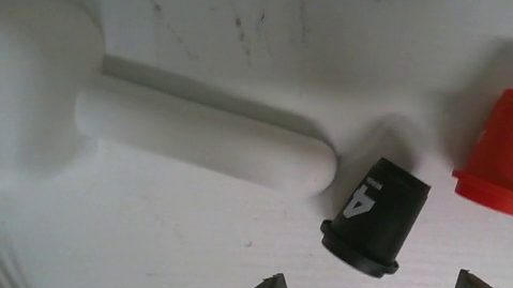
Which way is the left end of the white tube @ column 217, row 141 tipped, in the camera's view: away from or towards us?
away
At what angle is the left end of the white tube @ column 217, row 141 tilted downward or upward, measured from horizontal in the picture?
17° up
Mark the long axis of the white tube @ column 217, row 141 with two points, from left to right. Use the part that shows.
column 77, row 98 and column 333, row 177
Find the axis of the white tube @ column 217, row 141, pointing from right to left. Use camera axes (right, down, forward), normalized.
x=-0.95, y=-0.29, z=0.11
